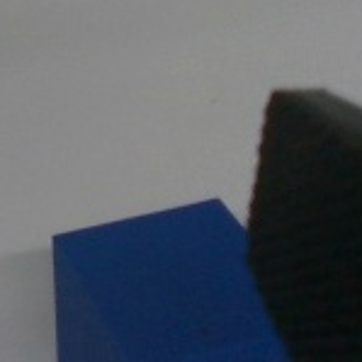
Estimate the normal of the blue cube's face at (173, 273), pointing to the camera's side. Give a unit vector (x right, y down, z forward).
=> (0.10, -0.75, -0.66)
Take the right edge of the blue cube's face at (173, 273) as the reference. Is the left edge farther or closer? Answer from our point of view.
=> closer
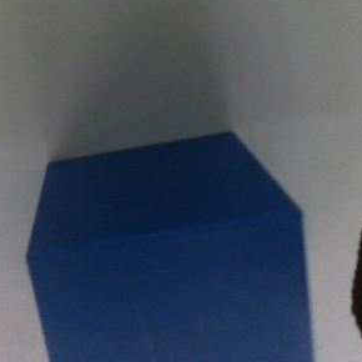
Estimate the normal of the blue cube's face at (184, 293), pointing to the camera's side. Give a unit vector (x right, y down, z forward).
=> (0.14, 0.33, -0.93)
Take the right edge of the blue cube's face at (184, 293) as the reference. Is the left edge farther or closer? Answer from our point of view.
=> closer
